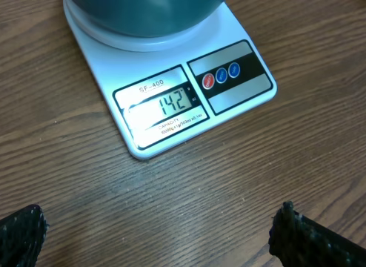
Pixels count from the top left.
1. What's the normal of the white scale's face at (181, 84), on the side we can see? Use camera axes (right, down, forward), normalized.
x=0.21, y=-0.23, z=-0.95
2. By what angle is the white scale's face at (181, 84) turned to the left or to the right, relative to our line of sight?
Right by 13°
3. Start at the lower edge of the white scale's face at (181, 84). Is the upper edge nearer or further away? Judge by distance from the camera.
Further away
